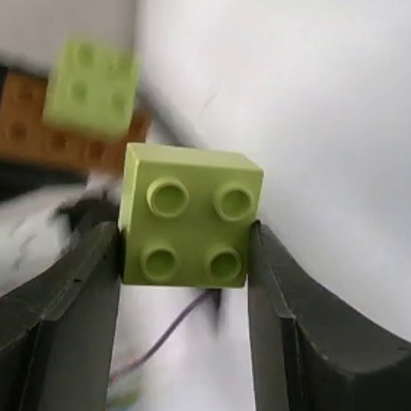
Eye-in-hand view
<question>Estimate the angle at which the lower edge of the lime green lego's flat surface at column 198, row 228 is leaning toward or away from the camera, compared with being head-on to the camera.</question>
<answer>19 deg away from the camera</answer>
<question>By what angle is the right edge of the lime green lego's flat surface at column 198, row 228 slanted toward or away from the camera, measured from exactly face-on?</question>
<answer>7 deg away from the camera</answer>
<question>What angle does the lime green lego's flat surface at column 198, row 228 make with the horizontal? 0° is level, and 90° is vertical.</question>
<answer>74 deg</answer>
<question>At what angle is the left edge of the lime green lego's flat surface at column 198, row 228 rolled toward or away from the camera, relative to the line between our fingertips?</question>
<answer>8 deg toward the camera</answer>
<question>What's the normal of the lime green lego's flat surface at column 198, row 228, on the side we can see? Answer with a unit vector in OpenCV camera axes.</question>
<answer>x=0.13, y=0.29, z=-0.95</answer>
